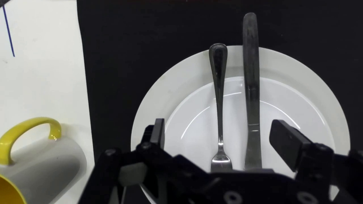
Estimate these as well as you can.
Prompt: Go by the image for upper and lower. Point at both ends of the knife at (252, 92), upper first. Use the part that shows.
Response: (249, 12) and (255, 171)

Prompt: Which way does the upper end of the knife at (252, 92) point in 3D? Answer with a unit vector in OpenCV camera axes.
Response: [-0.13, -0.95, -0.28]

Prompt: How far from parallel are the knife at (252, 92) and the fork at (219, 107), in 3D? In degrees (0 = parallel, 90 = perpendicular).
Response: 3°

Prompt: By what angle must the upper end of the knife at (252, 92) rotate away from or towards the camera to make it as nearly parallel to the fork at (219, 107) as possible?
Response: 0°

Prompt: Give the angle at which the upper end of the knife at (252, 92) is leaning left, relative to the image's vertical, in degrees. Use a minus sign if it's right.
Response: 2

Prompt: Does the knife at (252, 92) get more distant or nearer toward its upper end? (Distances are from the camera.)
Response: nearer

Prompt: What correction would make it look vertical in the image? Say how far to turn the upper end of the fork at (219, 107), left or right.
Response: turn it right by 1°

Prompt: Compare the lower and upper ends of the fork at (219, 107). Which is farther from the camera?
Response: lower

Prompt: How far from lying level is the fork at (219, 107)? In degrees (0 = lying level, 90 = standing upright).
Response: 6°

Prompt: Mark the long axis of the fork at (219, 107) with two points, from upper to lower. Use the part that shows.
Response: (218, 43) and (221, 172)

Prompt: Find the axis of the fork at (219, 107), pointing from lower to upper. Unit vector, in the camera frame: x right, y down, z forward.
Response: [-0.08, -0.95, -0.30]

